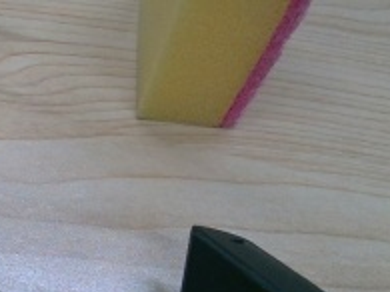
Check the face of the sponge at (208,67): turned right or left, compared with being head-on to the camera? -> Right
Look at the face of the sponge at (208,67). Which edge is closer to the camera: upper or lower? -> Upper
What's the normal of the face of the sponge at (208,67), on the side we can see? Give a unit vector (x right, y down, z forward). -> (0.08, 0.77, -0.63)
